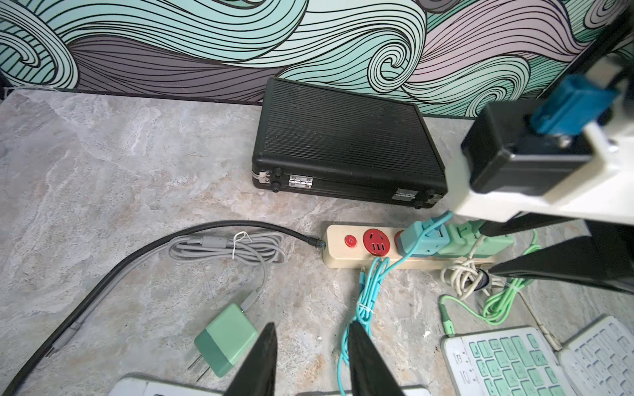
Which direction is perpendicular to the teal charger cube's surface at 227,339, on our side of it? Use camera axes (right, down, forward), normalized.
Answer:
(0.23, -0.55, -0.80)
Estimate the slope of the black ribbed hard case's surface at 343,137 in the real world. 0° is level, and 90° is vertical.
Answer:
0°
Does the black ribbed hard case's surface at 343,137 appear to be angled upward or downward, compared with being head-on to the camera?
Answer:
up
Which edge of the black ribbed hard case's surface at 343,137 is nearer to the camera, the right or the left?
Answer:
left
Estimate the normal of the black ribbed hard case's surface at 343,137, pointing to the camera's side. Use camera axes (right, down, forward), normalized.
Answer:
(0.19, -0.58, -0.79)
